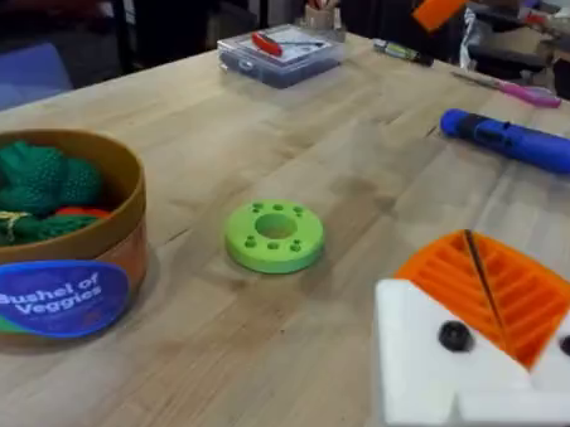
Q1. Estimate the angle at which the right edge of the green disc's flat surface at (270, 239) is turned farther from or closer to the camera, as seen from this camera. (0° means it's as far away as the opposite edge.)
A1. 2 deg farther.

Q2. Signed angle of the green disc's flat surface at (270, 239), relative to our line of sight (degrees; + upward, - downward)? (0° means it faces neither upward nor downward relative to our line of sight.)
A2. 50

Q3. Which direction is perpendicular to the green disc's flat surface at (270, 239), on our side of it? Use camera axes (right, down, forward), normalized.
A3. [0.05, -0.80, -0.60]

